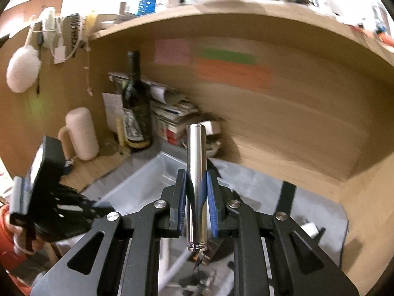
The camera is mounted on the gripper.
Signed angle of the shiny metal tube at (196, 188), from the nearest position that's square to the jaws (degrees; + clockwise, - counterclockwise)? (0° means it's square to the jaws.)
-1
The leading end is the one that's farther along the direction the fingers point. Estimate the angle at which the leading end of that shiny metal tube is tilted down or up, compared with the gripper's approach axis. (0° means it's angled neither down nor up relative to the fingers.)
54° up
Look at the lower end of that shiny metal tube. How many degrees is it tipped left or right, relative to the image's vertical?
1° right
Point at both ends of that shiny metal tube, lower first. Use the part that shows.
(197, 251) and (195, 124)
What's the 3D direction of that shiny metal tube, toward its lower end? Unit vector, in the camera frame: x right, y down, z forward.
(0.01, 0.95, -0.30)
